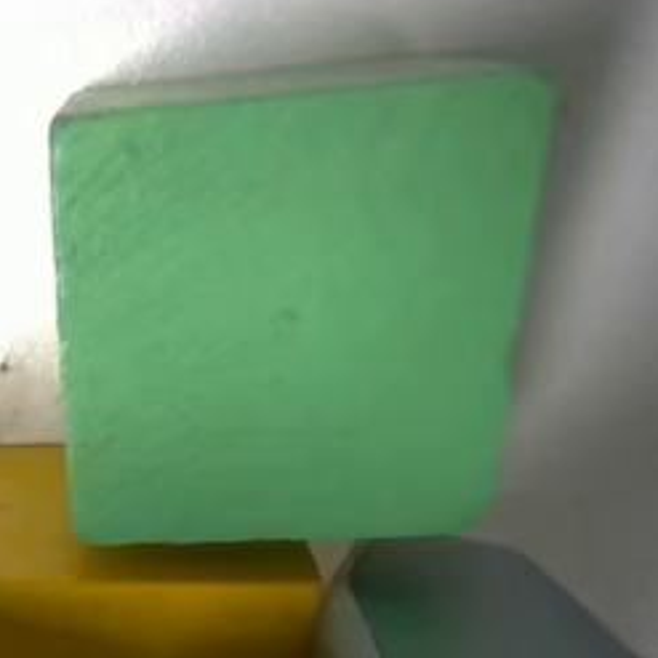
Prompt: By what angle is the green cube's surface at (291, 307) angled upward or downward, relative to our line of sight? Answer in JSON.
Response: {"direction": "down", "degrees": 11}

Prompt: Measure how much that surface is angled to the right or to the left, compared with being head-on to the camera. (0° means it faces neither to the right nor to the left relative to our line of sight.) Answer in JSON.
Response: {"direction": "right", "degrees": 7}

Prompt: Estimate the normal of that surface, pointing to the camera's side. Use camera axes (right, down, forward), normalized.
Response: [0.15, 0.21, -0.97]

